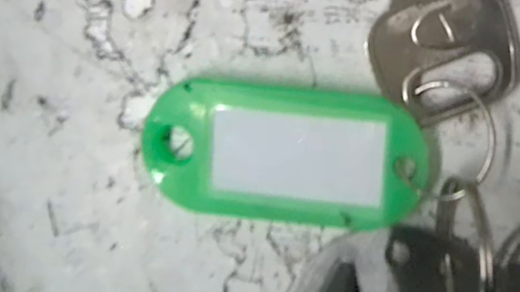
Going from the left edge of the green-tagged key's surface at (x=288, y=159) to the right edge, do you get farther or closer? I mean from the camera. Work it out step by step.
Normal (right, down, forward): [-0.25, 0.35, -0.90]
Result: closer
